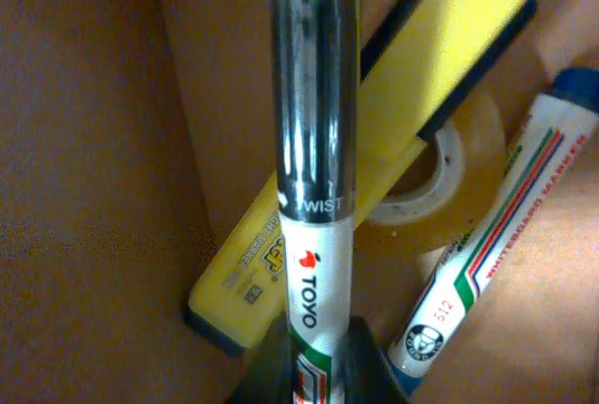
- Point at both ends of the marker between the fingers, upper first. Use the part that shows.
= (314, 0) and (318, 403)
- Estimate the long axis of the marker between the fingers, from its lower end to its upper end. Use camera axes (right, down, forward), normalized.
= [-0.03, -0.93, -0.36]
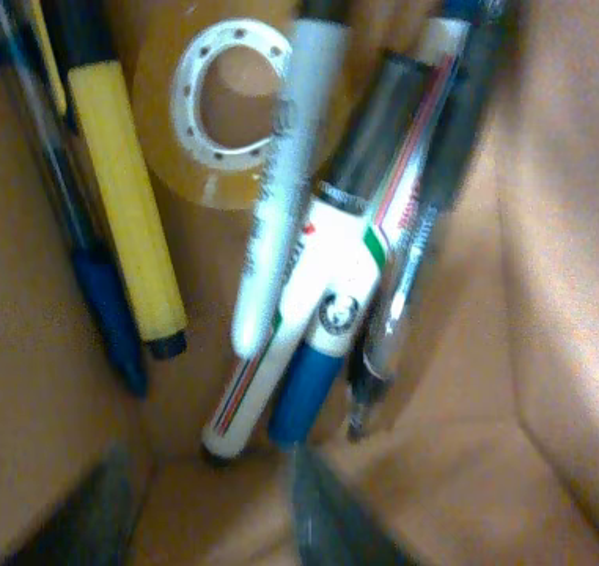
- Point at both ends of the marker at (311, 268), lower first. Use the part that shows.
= (219, 460) and (410, 59)
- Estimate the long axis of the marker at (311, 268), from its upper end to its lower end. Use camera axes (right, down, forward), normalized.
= [-0.39, 0.85, 0.36]
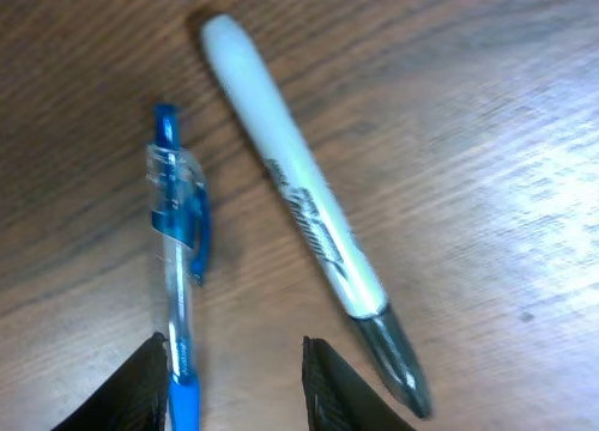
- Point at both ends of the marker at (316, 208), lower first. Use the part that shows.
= (427, 416) and (212, 18)
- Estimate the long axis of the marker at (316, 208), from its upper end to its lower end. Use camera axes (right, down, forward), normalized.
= [0.45, 0.82, 0.36]
